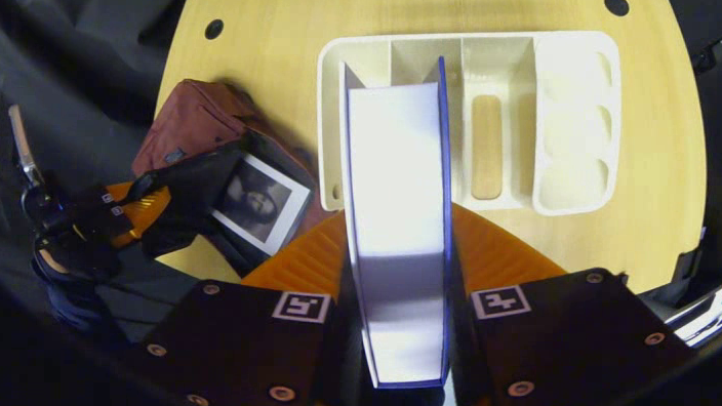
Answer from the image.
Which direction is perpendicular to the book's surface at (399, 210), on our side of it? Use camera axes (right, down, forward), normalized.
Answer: (-0.13, 0.20, -0.97)
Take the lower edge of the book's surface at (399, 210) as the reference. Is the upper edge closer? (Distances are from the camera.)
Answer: yes
